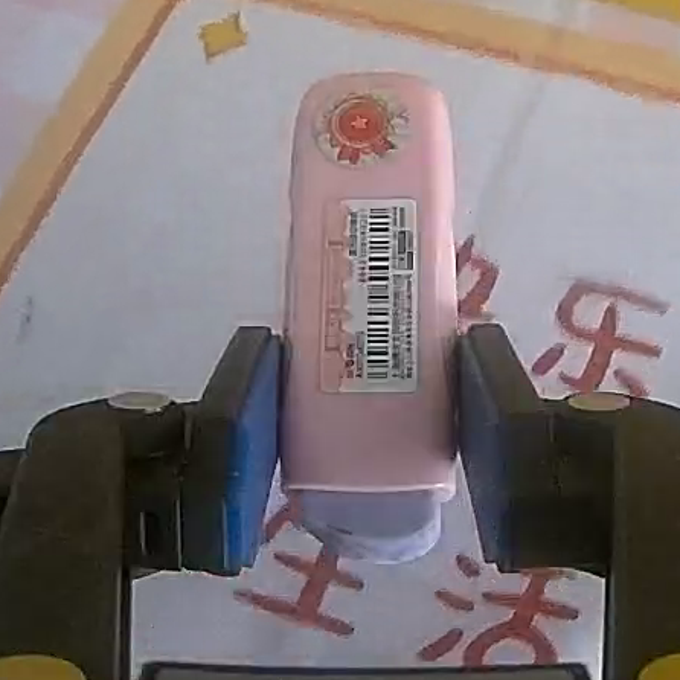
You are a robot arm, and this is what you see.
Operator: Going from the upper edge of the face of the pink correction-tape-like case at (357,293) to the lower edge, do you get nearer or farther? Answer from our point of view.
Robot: nearer
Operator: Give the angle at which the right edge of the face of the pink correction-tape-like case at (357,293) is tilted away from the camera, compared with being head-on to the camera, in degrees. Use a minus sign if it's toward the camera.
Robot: -2
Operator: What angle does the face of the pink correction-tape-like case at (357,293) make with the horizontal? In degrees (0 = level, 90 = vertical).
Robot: 6 degrees
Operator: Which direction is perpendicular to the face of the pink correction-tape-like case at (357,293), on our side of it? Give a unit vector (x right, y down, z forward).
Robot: [-0.05, -0.33, -0.94]
